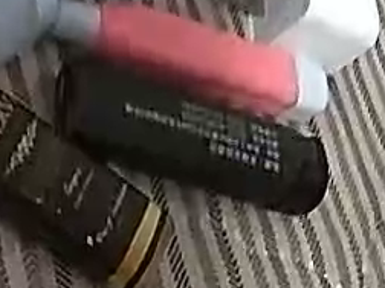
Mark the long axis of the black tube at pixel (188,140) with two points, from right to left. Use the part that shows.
(327,189) and (47,92)

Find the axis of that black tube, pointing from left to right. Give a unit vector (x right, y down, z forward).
(0.81, 0.28, 0.52)

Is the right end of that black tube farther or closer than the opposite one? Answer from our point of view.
farther

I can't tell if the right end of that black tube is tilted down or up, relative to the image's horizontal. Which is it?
down

